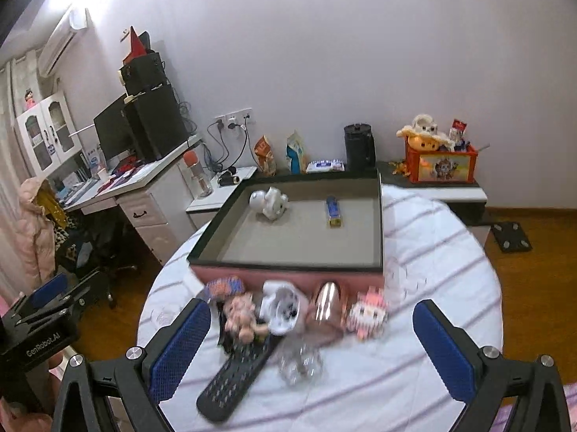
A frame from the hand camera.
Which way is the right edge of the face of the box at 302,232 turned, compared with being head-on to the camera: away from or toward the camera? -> Toward.
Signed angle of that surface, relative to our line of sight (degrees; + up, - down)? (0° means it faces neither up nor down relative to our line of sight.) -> 49
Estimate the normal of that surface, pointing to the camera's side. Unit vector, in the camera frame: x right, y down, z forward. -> (-0.24, -0.78, -0.58)
